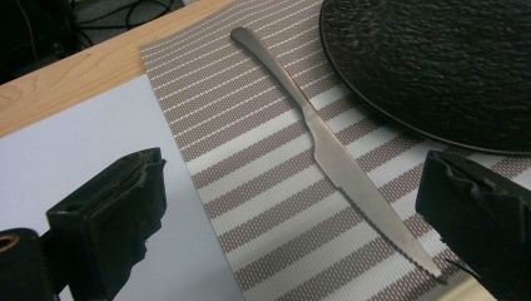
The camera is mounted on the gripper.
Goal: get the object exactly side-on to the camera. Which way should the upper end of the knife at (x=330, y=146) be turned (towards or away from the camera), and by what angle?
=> turn it towards the camera by 25 deg
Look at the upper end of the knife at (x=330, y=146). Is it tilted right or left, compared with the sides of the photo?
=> left
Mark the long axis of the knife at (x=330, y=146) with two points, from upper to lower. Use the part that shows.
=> (x=241, y=22) and (x=432, y=288)
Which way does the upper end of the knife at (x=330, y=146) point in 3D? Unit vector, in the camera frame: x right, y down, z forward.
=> (-0.46, -0.78, 0.43)
